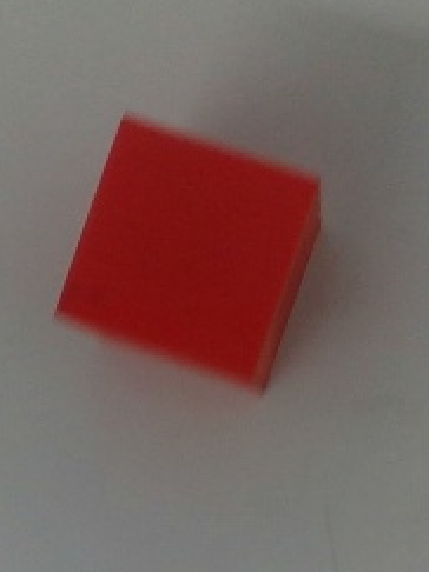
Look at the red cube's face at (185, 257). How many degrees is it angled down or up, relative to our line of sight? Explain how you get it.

Normal (right, down, forward): [-0.12, -0.17, -0.98]
Result: Up by 11 degrees.

